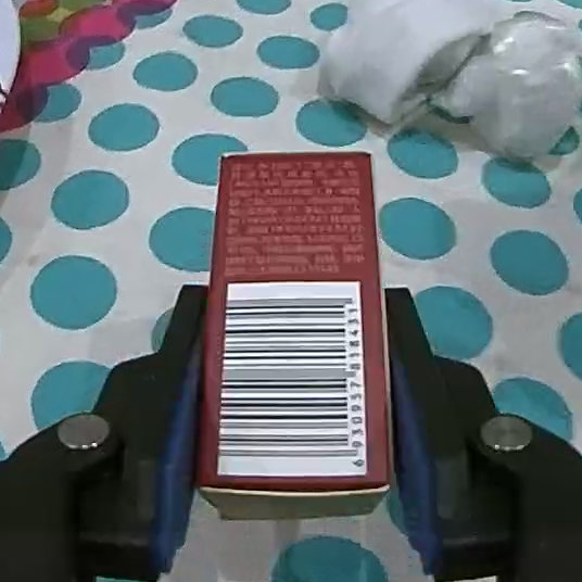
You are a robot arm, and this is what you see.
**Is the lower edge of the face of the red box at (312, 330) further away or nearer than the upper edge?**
Nearer.

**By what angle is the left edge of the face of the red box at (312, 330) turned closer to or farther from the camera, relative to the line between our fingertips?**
Farther from the camera by 7 degrees.

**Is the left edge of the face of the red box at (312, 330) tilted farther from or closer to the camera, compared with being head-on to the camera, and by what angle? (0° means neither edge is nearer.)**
Farther from the camera by 5 degrees.

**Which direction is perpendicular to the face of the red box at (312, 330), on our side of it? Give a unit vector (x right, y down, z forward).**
x=-0.10, y=-0.51, z=-0.86

